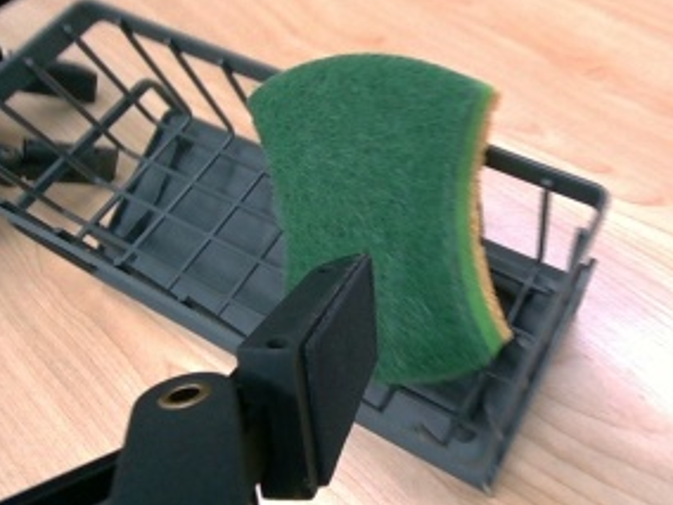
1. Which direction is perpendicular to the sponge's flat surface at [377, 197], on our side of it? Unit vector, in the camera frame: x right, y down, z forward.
x=-0.55, y=0.16, z=-0.82
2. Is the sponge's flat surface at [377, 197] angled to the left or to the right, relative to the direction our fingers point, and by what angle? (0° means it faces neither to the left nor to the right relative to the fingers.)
17° left
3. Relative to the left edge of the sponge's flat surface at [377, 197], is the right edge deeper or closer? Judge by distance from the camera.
Closer
